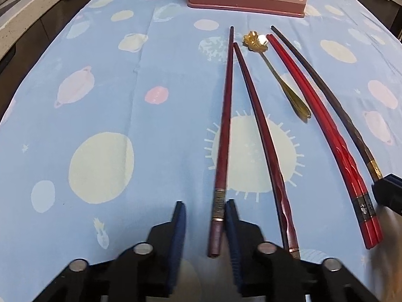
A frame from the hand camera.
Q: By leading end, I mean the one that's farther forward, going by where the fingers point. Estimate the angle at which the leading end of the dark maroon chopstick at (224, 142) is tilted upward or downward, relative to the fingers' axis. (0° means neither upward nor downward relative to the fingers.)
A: 45° up.
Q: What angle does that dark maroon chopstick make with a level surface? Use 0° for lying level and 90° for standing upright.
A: 0°.
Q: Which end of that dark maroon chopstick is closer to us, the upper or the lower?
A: Lower.
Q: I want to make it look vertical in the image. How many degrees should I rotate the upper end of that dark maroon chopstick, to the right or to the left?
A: Turn it 5° left.
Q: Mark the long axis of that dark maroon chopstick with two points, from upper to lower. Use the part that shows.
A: (231, 26) and (213, 257)
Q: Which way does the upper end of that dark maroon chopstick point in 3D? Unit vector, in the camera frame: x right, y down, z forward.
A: x=0.12, y=-0.86, z=0.49
